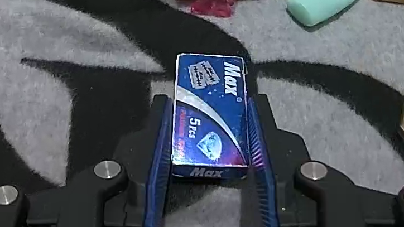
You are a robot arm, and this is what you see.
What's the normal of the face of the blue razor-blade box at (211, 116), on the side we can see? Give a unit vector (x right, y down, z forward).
[0.13, -0.42, -0.90]
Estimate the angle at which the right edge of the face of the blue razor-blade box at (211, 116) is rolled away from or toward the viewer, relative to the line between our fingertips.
Away by 8°.
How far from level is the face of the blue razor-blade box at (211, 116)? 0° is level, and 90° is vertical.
3°.
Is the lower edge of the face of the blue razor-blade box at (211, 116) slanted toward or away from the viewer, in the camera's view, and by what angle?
Toward by 25°.
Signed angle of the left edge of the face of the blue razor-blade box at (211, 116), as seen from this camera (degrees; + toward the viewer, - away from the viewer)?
10
